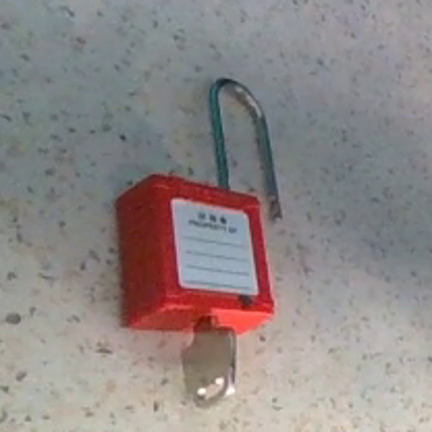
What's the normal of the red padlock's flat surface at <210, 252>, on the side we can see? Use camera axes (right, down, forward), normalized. x=0.56, y=-0.41, z=-0.72
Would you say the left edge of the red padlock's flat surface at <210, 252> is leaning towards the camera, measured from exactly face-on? yes
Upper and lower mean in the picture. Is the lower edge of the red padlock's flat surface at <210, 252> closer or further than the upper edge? closer
